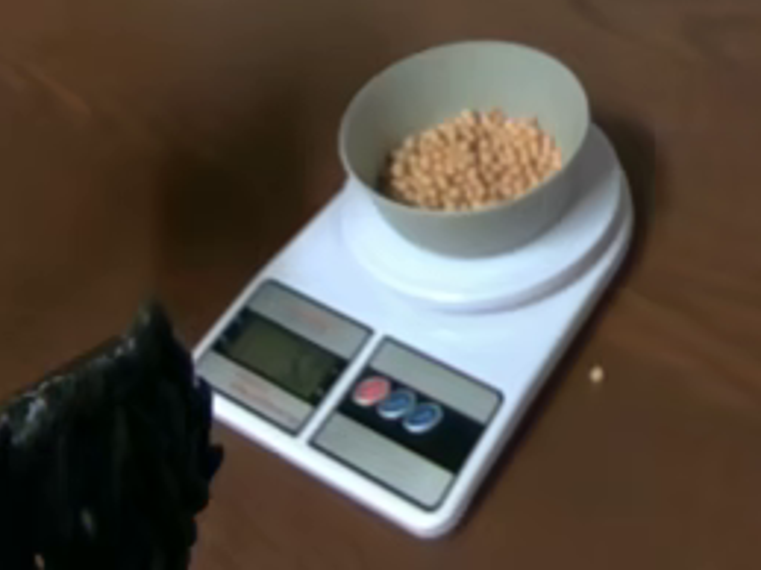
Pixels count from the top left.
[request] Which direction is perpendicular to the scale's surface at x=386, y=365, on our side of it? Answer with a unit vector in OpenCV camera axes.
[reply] x=-0.28, y=-0.52, z=-0.80
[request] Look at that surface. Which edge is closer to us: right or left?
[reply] The right edge.
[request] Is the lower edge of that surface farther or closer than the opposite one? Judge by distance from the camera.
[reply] Closer.
